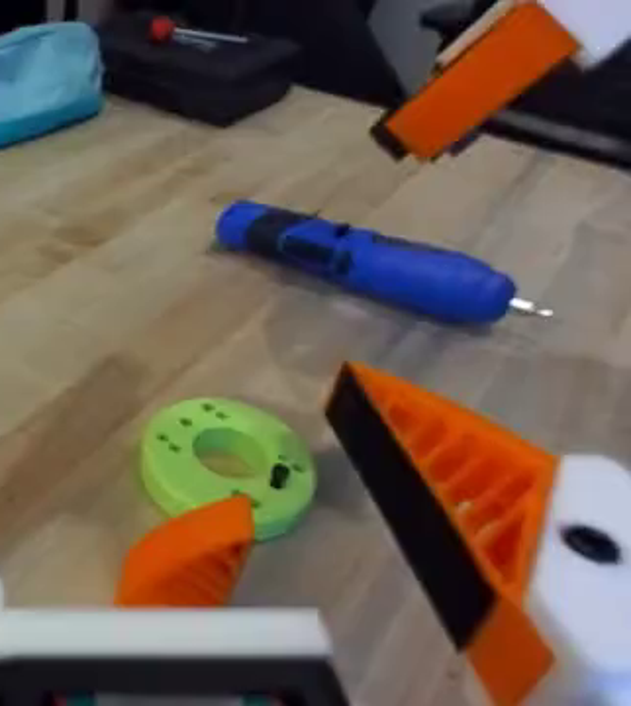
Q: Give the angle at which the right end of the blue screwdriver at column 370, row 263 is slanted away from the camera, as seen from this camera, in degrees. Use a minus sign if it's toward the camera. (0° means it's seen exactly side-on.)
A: -6
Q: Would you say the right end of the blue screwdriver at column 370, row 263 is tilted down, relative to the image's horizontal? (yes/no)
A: yes
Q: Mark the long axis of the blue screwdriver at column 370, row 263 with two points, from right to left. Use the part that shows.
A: column 549, row 318 and column 219, row 217
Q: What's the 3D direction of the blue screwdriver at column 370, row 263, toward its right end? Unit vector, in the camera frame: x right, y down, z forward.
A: (0.92, 0.38, -0.13)
